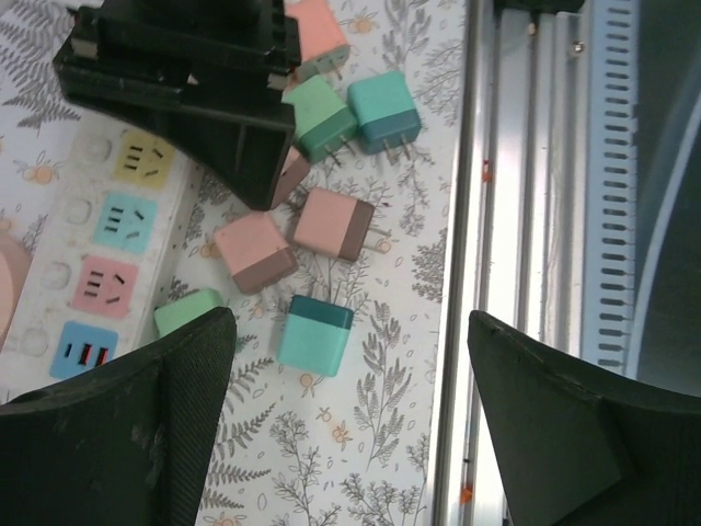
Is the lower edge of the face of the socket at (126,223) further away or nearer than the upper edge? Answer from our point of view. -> nearer
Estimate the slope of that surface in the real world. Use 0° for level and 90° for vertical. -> 0 degrees
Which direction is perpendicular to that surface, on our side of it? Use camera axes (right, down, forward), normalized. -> [0.06, -0.12, -0.99]
